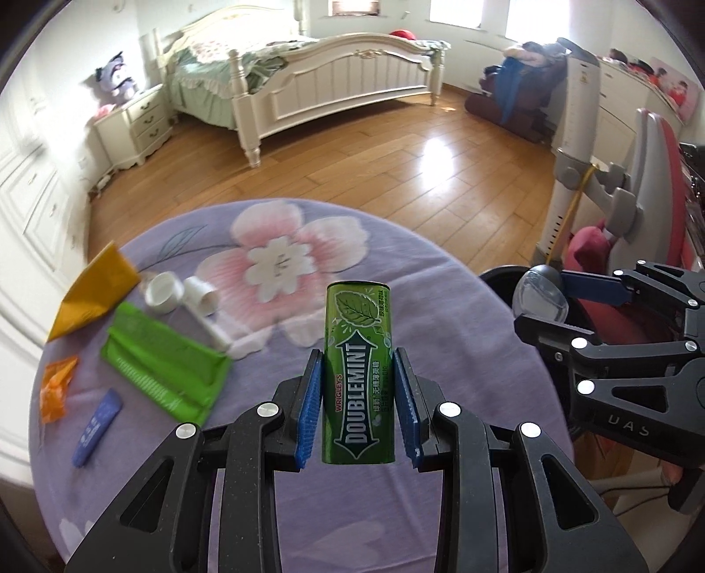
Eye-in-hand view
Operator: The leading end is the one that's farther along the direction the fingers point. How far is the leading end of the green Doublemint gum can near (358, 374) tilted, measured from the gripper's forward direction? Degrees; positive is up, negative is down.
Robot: 49
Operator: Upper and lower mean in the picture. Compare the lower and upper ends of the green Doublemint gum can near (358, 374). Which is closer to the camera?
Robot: the lower end
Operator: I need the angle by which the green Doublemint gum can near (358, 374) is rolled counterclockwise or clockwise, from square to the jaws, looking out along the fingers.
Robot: 0 degrees
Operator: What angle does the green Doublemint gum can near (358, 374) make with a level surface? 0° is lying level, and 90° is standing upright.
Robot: 6 degrees
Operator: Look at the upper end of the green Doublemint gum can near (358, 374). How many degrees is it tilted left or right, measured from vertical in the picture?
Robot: 0 degrees
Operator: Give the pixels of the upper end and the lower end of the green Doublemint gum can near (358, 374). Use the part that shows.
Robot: (358, 281) and (359, 465)
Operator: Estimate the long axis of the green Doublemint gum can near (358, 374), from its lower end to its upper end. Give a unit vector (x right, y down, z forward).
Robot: [0.00, -0.89, 0.45]
